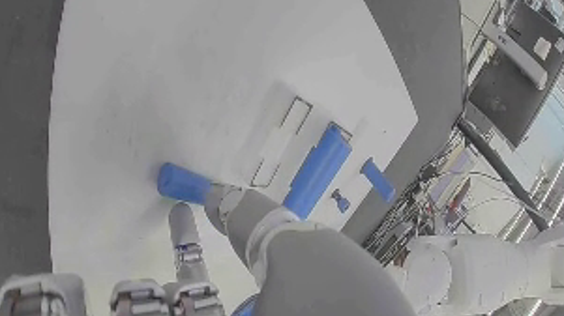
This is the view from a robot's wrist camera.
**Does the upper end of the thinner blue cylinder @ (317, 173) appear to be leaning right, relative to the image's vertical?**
Yep.

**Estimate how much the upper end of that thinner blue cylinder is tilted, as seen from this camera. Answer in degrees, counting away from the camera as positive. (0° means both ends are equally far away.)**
-15

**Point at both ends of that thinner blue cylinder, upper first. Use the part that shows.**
(343, 133) and (291, 212)

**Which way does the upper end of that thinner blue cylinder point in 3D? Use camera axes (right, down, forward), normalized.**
[0.56, -0.77, -0.30]

